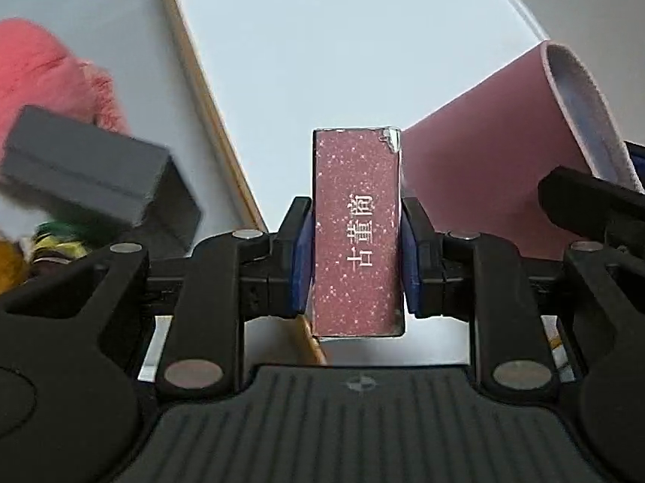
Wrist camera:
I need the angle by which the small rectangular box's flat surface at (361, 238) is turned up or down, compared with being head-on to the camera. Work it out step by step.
Normal (right, down, forward): [-0.04, -0.16, -0.99]
Result: Up by 9°
